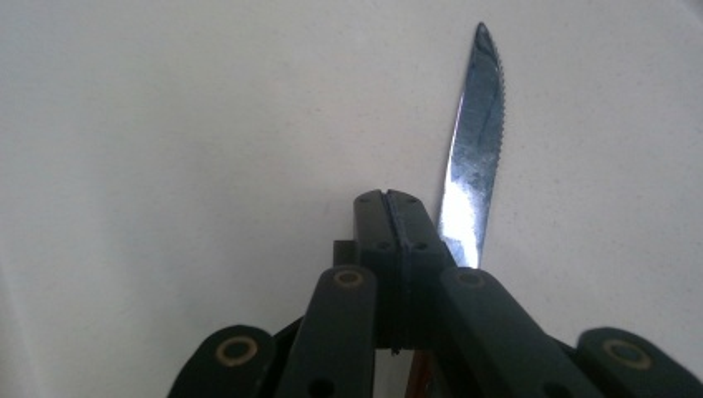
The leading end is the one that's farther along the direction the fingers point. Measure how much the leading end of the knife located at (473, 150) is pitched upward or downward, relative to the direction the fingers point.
Upward by 64 degrees

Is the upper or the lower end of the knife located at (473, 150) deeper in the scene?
The upper end

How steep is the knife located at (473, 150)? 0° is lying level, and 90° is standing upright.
2 degrees

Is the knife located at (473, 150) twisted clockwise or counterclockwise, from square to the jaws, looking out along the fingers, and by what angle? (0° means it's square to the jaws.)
Clockwise by 12 degrees

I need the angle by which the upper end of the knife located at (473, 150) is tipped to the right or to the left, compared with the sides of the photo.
To the right by 8 degrees

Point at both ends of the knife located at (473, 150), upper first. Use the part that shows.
(492, 23) and (456, 264)

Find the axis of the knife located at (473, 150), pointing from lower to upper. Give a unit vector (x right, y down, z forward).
x=0.19, y=-0.97, z=0.15

